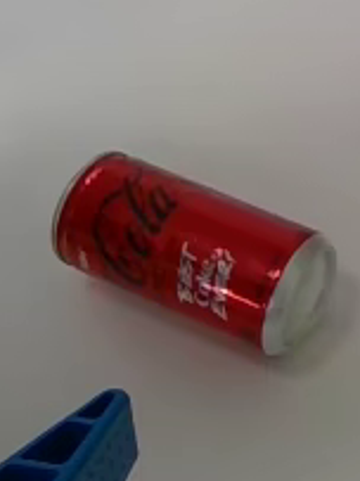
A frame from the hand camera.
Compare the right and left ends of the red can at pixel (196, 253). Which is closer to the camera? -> Right
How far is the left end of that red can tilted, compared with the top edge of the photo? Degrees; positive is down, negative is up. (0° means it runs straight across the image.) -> -24
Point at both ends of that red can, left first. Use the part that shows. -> (64, 193) and (322, 309)
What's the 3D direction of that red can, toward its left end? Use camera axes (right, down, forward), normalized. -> [-0.81, -0.39, 0.44]
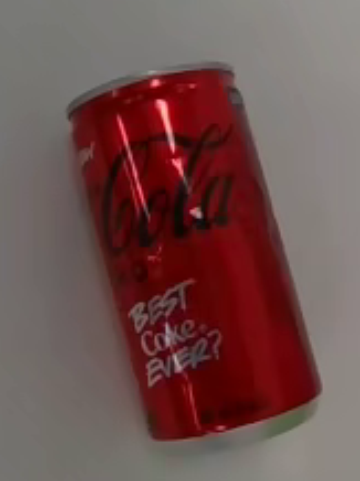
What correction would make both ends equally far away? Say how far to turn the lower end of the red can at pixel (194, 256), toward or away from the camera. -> Turn it 4 deg away from the camera
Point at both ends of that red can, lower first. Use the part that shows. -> (238, 443) and (150, 71)
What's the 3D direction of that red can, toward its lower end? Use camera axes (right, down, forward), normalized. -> [0.23, 0.97, -0.08]
